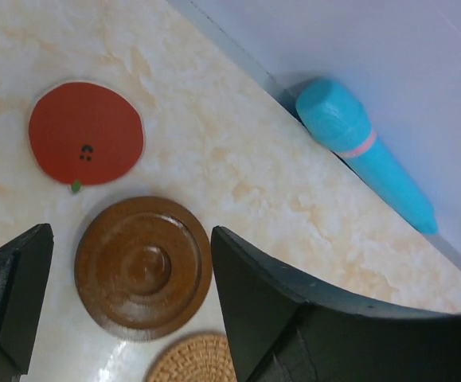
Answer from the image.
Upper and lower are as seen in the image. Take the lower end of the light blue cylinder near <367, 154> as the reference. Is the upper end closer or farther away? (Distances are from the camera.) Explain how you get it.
Ends: upper <307, 86>; lower <436, 232>
Axis, lower to upper (right, down, forward): (-0.63, -0.52, -0.58)
Result: Closer.
